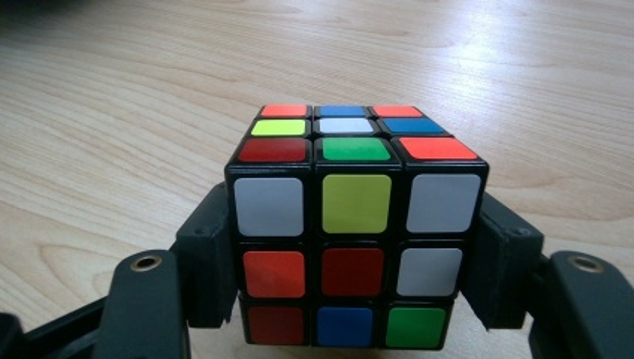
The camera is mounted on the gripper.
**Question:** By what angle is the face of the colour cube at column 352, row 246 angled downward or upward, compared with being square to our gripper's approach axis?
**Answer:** 2 degrees down

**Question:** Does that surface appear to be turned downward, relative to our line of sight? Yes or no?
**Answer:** Yes

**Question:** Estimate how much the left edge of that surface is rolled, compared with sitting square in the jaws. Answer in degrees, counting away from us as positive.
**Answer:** 0

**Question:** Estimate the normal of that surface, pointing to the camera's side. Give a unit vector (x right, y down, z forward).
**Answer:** (0.01, 0.34, -0.94)

